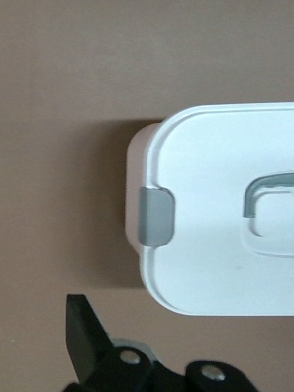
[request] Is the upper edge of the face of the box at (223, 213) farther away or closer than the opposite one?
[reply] closer
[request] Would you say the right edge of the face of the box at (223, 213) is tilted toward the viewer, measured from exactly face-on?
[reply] no
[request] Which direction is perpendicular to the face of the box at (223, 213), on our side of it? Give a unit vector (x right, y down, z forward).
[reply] (0.35, 0.21, -0.91)
